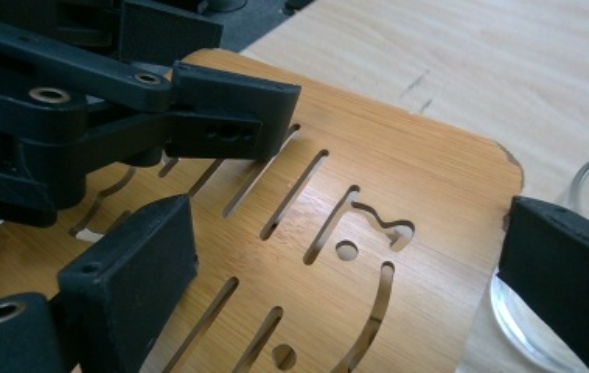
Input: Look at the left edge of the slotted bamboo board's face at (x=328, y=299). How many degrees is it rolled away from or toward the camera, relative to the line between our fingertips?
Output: 8° away
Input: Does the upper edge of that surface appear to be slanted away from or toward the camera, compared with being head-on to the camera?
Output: away
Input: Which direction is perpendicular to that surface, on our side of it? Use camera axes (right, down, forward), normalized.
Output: (-0.19, -0.45, -0.87)
